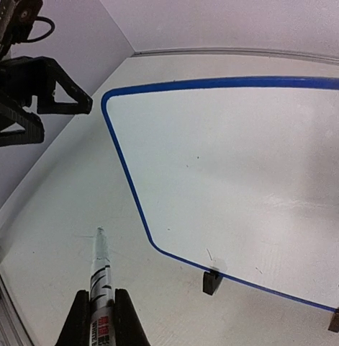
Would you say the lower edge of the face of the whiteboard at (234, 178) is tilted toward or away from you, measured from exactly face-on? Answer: away
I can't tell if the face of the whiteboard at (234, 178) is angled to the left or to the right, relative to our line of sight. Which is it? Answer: left
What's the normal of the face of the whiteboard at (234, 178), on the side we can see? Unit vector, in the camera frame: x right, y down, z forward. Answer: x=-0.50, y=0.56, z=-0.66
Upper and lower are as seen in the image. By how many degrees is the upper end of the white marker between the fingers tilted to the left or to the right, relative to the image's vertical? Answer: 0°
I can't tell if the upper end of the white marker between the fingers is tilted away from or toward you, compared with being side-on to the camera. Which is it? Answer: away
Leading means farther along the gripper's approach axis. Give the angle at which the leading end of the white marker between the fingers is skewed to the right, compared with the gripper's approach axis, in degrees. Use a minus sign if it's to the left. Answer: 0
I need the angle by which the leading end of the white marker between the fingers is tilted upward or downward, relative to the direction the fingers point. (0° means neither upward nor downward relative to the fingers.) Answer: 8° down
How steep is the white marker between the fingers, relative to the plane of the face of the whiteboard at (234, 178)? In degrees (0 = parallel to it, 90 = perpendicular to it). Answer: 41°
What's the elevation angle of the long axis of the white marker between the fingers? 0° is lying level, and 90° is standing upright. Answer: 24°
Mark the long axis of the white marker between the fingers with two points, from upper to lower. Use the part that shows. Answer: (101, 228) and (102, 345)
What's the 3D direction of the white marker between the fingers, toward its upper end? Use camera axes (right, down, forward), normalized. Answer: x=-0.26, y=-0.32, z=0.91
